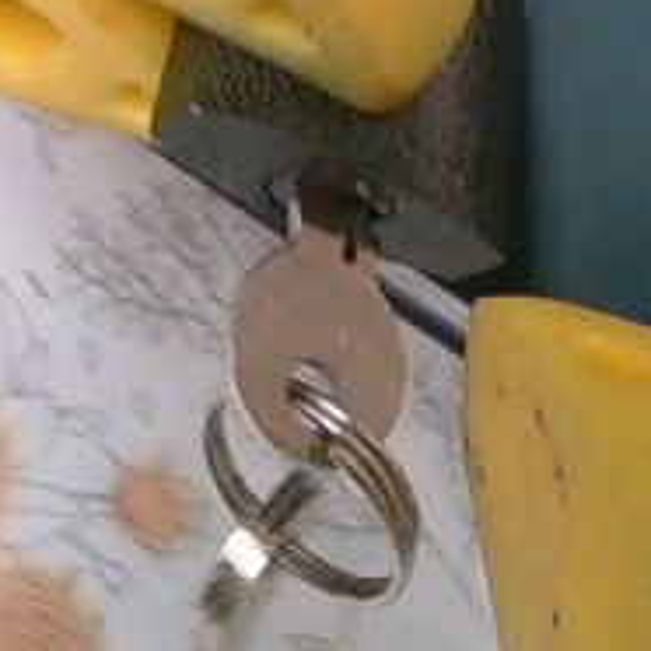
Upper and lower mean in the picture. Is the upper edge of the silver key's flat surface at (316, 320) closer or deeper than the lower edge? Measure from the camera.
deeper
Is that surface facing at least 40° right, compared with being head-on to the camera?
no
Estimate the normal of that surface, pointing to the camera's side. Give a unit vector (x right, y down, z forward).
[0.44, -0.25, -0.86]
